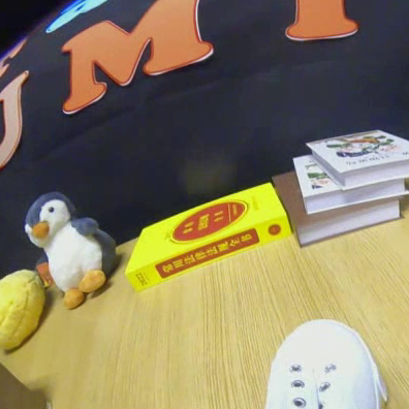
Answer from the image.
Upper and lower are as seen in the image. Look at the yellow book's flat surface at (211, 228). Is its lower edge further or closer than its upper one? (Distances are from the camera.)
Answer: Closer
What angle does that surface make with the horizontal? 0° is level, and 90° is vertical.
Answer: 5 deg
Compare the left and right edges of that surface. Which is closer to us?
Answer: The right edge
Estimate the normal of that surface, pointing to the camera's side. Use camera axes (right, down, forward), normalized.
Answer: (-0.34, -0.88, -0.33)
